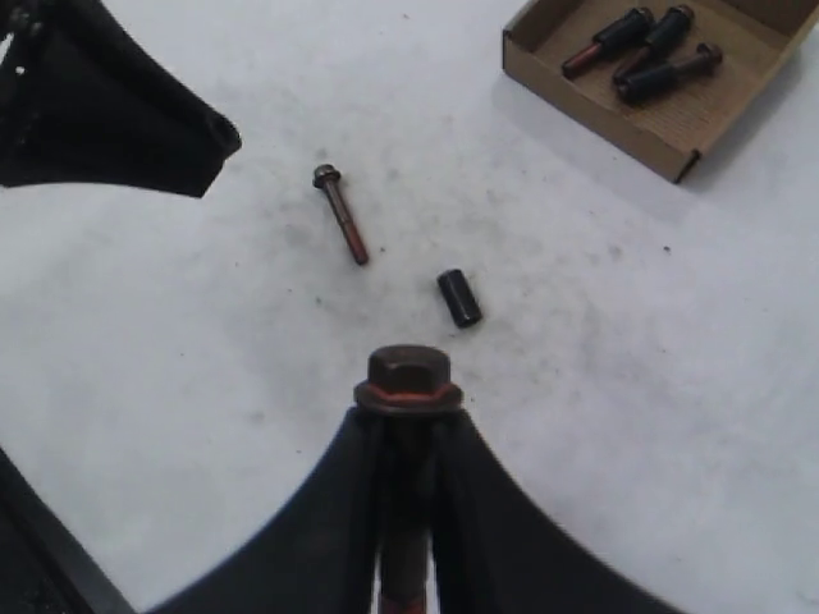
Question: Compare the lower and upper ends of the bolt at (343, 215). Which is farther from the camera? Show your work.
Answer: Ends: upper (320, 165); lower (365, 264)
Axis, lower to upper (right, down, forward): [-0.41, -0.88, 0.26]
Result: the upper end

